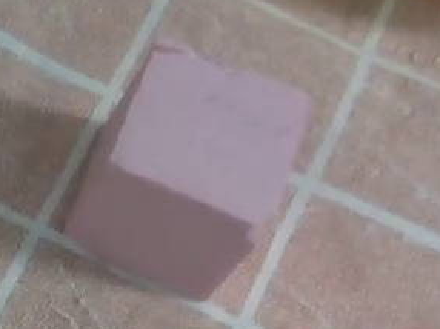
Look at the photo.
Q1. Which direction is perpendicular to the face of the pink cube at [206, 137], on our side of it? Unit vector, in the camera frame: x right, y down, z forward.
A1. (0.33, -0.48, -0.81)

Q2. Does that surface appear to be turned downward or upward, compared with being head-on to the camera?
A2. upward

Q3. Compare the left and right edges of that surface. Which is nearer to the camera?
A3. the left edge

